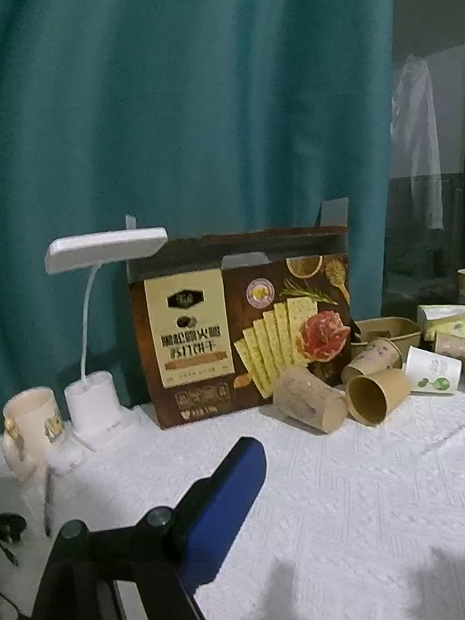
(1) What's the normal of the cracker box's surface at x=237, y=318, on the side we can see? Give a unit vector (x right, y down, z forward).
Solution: (0.17, 0.20, -0.97)
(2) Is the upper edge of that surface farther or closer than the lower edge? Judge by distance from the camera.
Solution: closer
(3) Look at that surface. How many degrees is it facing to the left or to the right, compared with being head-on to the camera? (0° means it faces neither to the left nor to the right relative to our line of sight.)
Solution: 11 deg right
